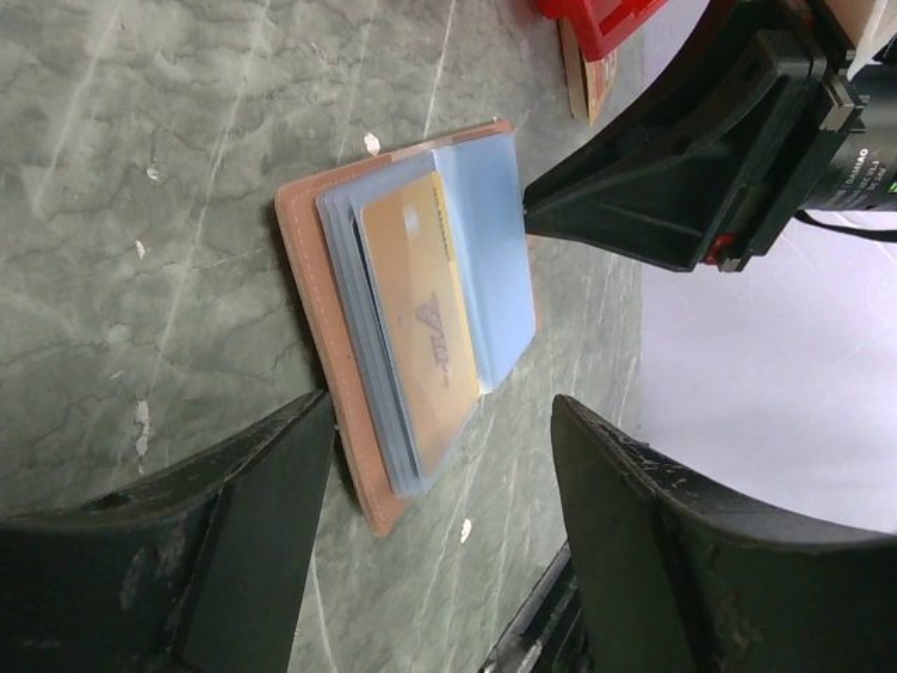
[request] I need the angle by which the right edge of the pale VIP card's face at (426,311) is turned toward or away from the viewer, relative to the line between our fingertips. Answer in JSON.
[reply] {"direction": "away", "degrees": 66}
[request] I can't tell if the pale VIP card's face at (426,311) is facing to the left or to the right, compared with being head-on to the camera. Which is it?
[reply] Right.
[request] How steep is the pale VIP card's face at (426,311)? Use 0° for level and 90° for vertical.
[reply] 4 degrees.
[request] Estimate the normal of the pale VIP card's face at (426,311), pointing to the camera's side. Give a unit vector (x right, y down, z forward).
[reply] (0.91, 0.00, -0.43)
